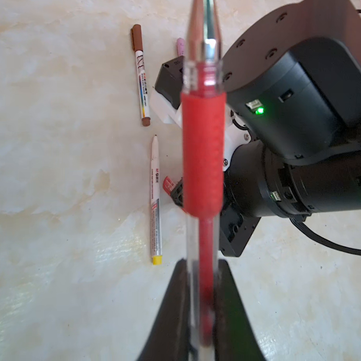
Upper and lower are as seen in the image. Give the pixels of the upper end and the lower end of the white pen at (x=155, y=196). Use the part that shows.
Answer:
(x=154, y=135) and (x=155, y=265)
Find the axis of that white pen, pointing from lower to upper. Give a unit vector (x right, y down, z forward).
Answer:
(-0.06, -0.97, 0.25)
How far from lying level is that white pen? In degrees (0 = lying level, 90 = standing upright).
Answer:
1 deg.
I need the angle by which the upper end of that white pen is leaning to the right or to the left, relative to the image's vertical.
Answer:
Left by 1 deg.
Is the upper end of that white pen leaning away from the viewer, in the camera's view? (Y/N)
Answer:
Y
